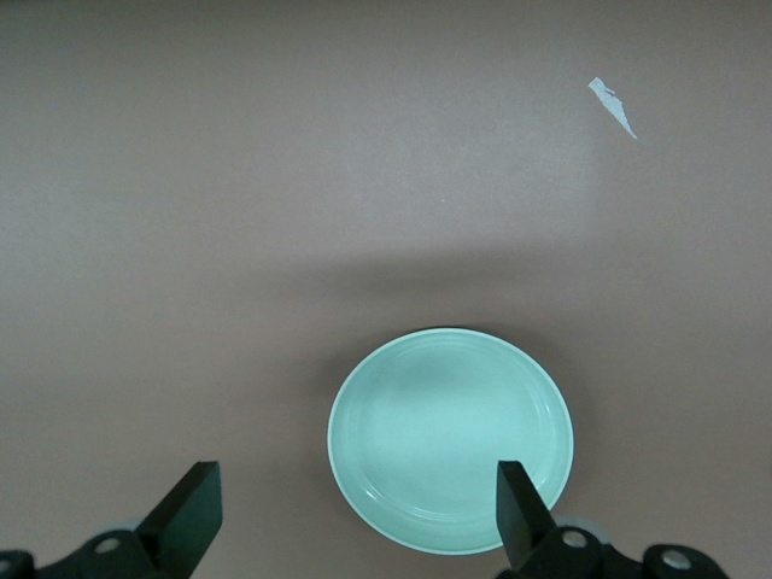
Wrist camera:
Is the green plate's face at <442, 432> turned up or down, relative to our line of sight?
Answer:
Down
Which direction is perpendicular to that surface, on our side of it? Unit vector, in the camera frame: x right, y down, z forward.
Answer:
(-0.10, 0.17, -0.98)
